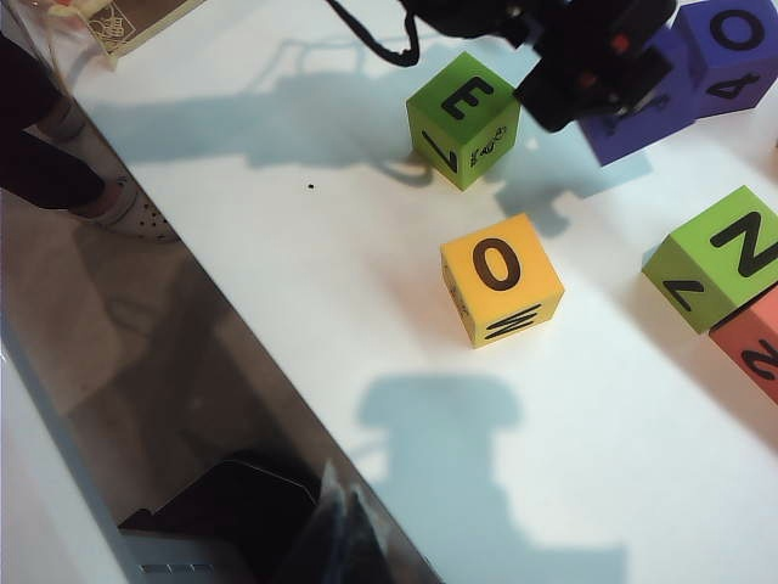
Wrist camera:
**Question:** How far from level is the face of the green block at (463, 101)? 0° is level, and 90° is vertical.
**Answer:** 4 degrees.

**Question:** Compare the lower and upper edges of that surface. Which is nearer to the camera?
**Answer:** Lower.

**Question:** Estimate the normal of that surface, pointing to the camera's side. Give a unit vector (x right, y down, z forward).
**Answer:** (-0.15, -0.26, -0.95)

